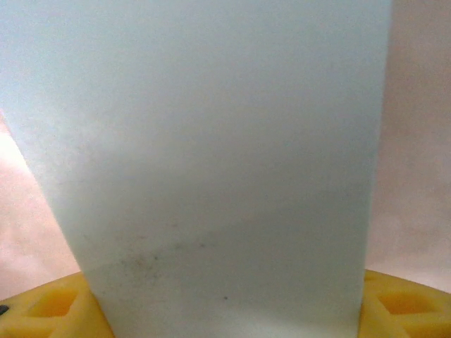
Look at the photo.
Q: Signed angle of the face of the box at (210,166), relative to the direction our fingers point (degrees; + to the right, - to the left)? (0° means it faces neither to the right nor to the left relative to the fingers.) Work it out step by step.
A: Normal (right, down, forward): x=-0.02, y=0.37, z=-0.93
Fingers: x=0.00, y=-0.43, z=0.91
Result: -1
